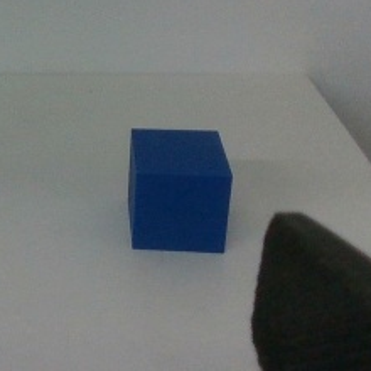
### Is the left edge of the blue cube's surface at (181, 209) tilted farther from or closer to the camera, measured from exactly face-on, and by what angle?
closer by 7°

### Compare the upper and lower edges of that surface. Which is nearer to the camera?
upper

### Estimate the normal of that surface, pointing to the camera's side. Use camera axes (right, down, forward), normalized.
[0.11, 0.53, -0.84]

